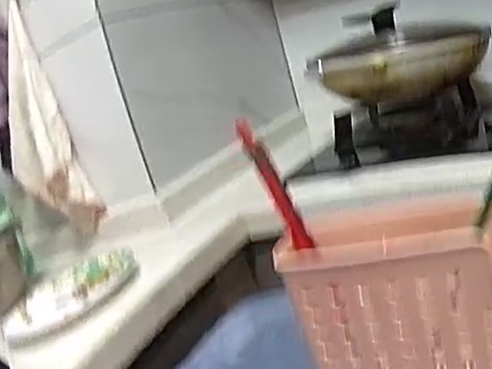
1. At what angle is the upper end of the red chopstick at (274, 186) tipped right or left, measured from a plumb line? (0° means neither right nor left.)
10° left
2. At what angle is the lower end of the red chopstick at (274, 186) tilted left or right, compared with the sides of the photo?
27° right
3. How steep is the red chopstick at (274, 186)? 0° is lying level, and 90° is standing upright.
63°
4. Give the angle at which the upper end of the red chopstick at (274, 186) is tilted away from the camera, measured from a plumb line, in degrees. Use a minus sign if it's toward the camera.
25
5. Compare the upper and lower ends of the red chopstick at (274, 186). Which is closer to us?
lower
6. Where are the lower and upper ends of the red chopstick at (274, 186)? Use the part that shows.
(308, 253) and (241, 121)
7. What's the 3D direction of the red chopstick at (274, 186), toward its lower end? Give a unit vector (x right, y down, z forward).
(0.45, 0.86, -0.23)
